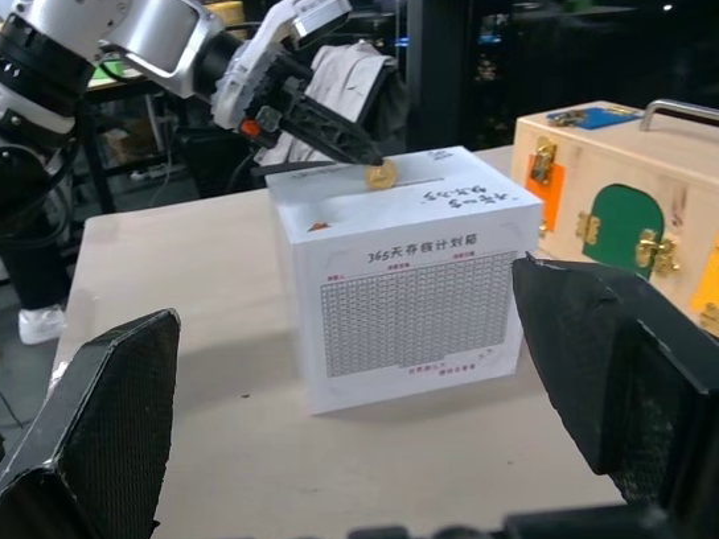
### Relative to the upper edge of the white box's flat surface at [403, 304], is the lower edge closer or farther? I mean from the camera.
Farther.

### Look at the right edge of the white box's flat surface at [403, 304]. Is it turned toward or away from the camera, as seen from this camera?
Away.

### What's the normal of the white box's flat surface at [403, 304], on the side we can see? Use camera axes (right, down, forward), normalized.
x=0.19, y=0.45, z=-0.87

